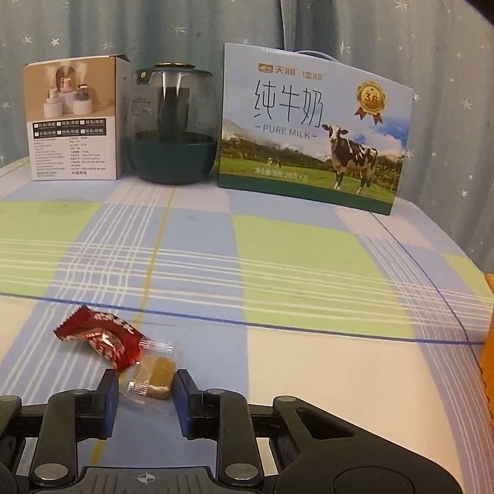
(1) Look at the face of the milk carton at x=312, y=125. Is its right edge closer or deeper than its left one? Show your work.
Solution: Normal (right, down, forward): [0.08, 0.44, -0.89]
Result: deeper
